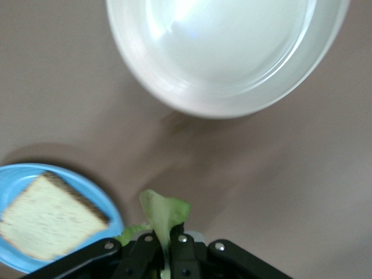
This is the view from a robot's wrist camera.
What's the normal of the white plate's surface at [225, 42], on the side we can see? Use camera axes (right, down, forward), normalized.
[0.01, 0.38, -0.92]

